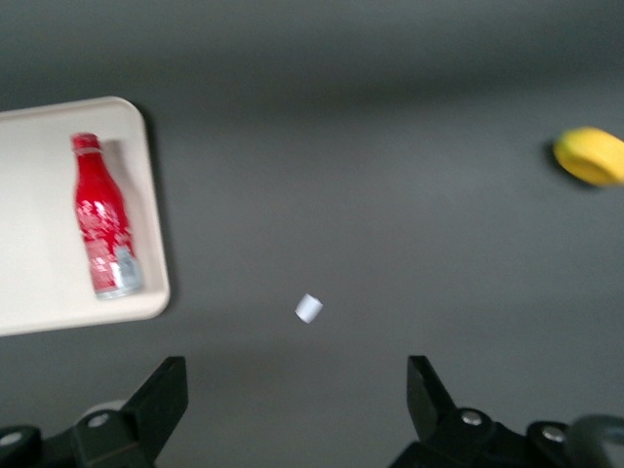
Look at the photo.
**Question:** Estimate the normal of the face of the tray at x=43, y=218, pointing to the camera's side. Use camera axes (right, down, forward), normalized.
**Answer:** [-0.04, 0.02, -1.00]

